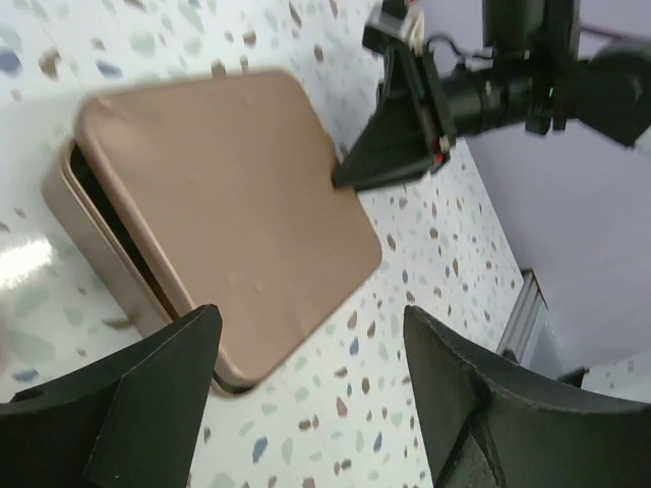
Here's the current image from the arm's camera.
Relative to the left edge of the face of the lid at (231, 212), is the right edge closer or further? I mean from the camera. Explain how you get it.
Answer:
Normal (right, down, forward): (0.69, -0.24, -0.68)
Result: Further
